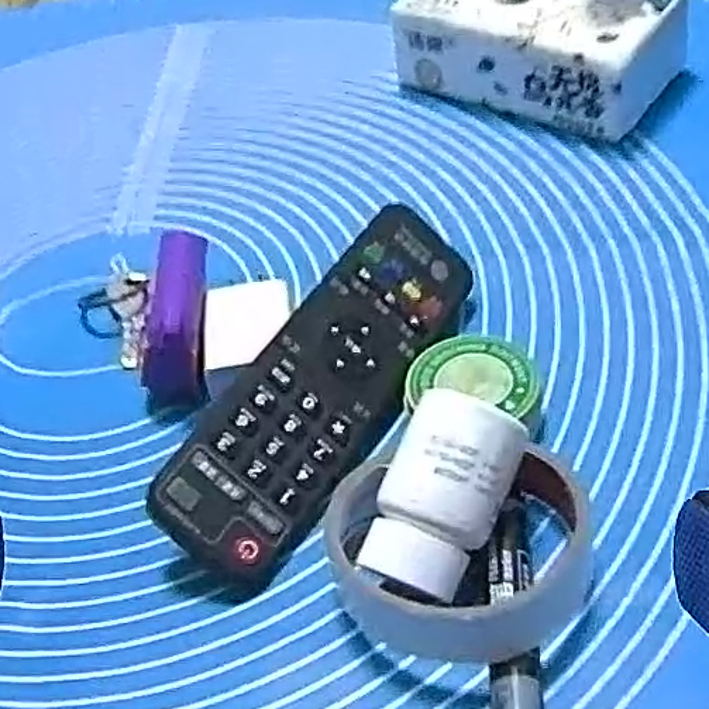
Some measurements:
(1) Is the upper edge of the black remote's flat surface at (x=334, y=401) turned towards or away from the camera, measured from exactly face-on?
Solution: Away from the camera.
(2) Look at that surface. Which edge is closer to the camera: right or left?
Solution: The left edge.
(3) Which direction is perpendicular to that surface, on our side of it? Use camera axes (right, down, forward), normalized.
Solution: (0.45, -0.32, -0.83)
